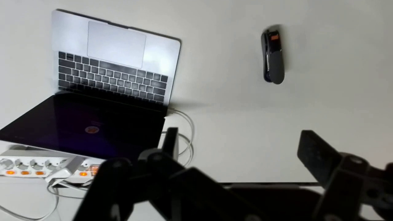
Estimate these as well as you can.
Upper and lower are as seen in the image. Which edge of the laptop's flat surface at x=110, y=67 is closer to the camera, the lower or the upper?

the upper edge

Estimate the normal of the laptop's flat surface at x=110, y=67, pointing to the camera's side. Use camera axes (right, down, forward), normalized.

x=0.01, y=0.37, z=-0.93

